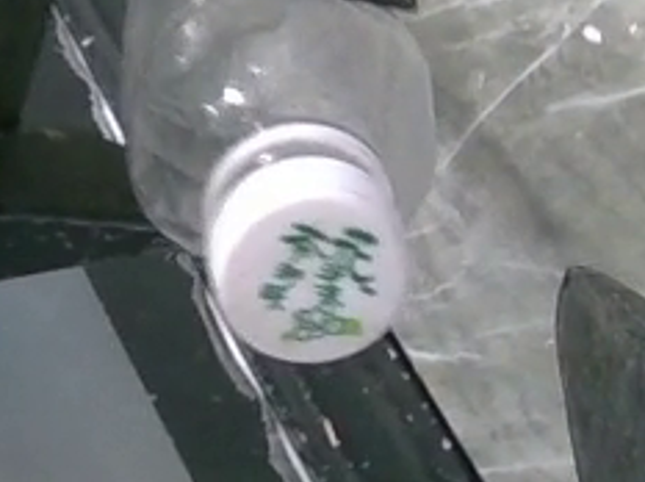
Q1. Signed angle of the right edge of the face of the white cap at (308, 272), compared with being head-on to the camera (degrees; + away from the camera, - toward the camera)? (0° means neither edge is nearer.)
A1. 4

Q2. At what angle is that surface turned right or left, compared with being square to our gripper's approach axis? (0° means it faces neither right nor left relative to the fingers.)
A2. 4° right

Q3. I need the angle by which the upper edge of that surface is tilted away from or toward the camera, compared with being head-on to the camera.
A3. 27° toward

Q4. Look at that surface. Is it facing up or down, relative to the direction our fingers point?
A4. up

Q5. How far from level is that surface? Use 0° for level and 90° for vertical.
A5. 42°

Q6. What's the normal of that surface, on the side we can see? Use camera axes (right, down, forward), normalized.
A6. [0.07, 0.42, -0.90]

